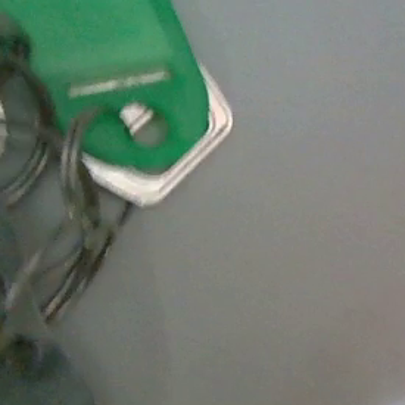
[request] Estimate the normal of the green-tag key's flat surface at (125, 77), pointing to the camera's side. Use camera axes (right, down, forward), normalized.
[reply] x=0.20, y=0.10, z=-0.97
